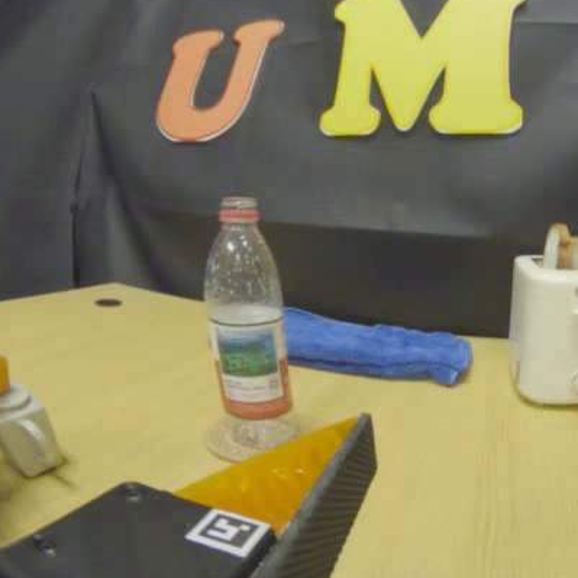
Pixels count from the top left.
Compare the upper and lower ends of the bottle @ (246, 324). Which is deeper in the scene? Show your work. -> Ends: lower (270, 450); upper (239, 197)
Axis, upper to lower (right, down, forward): (0.06, 0.99, 0.10)
Result: Lower.
